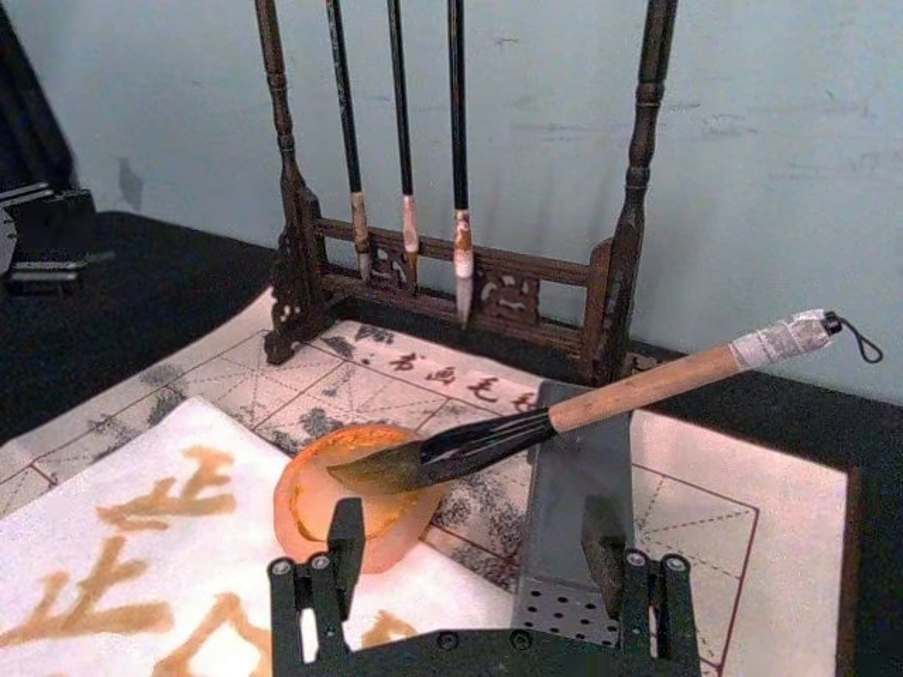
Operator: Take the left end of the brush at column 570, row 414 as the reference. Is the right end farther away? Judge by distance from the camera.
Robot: no
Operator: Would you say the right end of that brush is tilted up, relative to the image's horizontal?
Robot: yes
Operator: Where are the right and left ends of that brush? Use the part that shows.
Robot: column 839, row 320 and column 335, row 494
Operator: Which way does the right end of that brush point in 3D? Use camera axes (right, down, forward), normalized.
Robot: x=0.81, y=-0.37, z=-0.45
